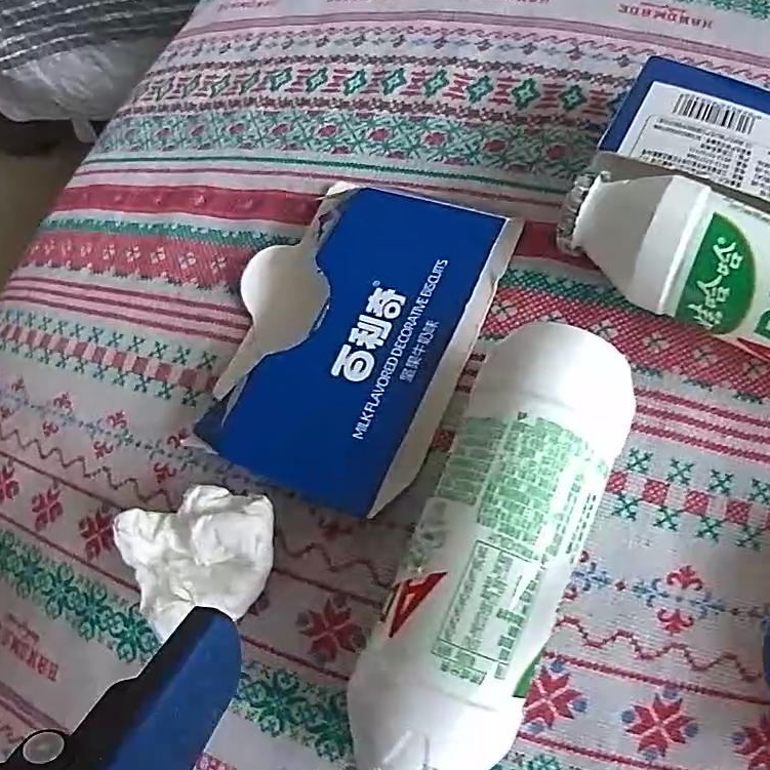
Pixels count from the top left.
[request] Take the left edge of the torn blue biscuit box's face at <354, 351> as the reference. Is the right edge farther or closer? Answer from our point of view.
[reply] closer
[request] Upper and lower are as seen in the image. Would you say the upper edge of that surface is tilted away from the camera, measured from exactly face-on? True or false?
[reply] true
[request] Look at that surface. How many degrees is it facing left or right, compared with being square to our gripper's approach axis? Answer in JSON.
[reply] {"direction": "left", "degrees": 6}
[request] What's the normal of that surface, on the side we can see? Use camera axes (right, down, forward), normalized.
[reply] x=-0.25, y=-0.40, z=-0.88
